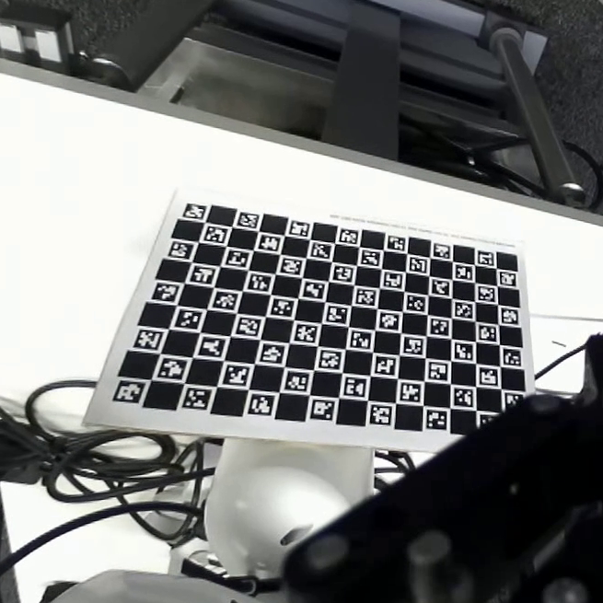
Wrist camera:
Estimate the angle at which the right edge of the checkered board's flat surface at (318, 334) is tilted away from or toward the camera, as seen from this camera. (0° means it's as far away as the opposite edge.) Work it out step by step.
Normal (right, down, forward): [0.04, -0.58, -0.81]
Result: away by 4°

